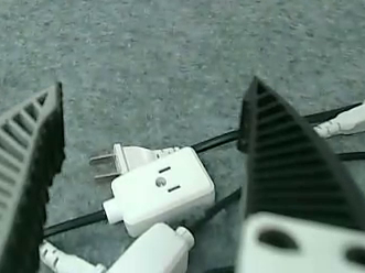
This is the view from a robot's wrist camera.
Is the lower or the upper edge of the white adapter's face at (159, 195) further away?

upper

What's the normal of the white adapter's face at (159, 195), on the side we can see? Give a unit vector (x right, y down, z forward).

(-0.08, -0.57, -0.82)

